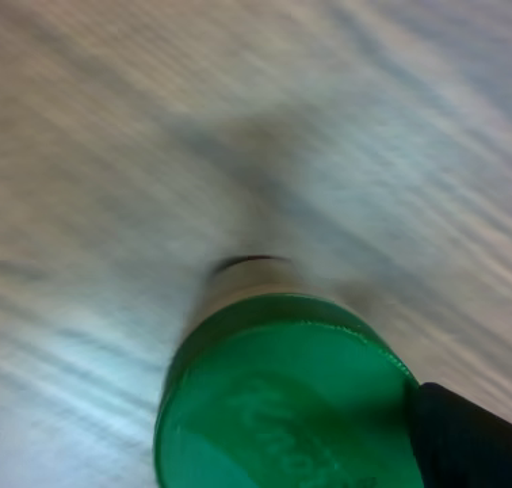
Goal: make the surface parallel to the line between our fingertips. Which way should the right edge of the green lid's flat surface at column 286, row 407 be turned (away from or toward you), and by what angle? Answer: turn it 5 degrees away from me
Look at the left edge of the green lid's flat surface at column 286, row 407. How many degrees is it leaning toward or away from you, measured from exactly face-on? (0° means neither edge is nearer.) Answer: 6 degrees toward me
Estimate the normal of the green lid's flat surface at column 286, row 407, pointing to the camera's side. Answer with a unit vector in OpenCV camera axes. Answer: [0.04, 0.05, -1.00]
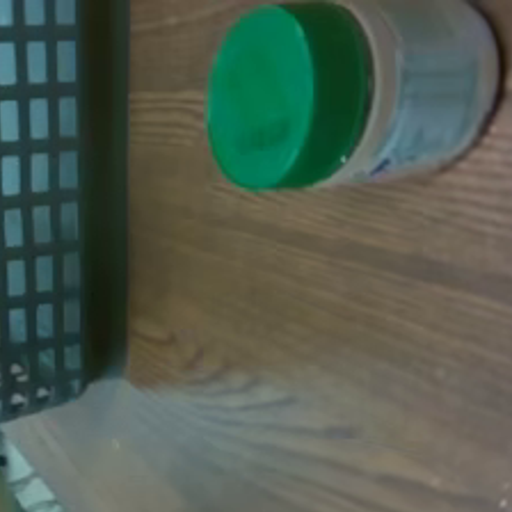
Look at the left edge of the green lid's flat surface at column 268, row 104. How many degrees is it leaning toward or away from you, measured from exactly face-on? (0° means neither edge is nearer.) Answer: 47 degrees away from me
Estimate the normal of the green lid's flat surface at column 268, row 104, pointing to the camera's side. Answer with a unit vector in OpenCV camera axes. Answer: [-0.74, 0.09, -0.66]
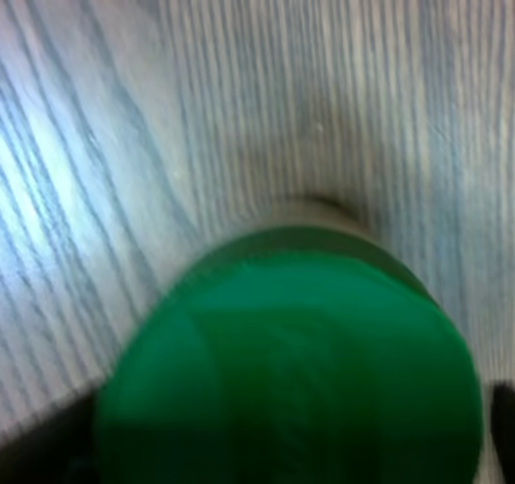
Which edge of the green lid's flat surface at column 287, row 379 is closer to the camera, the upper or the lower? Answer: the upper edge
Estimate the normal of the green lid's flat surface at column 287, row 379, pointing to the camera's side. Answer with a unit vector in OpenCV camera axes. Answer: [-0.07, 0.16, -0.98]
